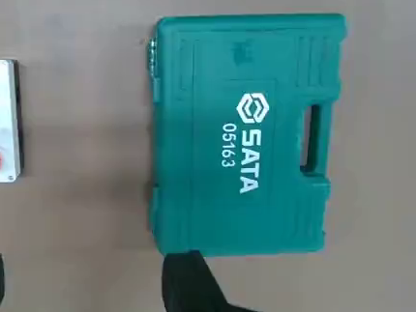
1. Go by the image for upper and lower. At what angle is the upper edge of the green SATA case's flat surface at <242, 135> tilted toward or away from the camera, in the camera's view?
12 degrees toward the camera.
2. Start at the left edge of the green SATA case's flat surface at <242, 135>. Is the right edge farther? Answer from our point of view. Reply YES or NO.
YES
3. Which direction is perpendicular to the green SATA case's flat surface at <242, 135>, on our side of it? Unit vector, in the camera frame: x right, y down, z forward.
(0.28, 0.24, -0.93)
